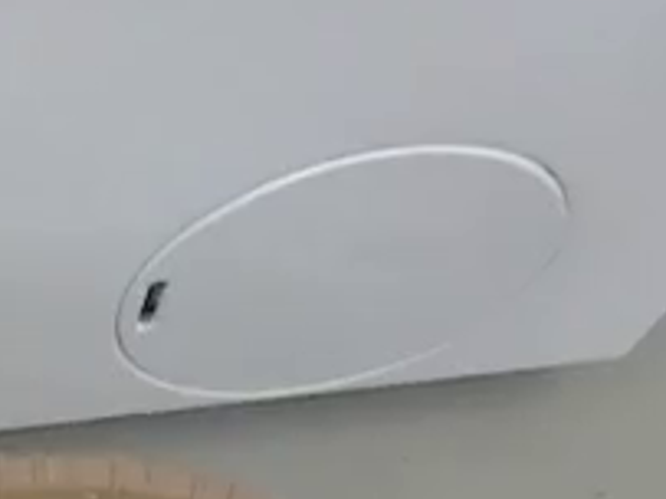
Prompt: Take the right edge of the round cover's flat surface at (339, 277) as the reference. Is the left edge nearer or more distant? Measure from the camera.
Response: nearer

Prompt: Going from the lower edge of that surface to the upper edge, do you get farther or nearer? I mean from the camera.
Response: nearer

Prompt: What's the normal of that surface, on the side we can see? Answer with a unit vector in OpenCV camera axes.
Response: [0.25, 0.84, -0.49]

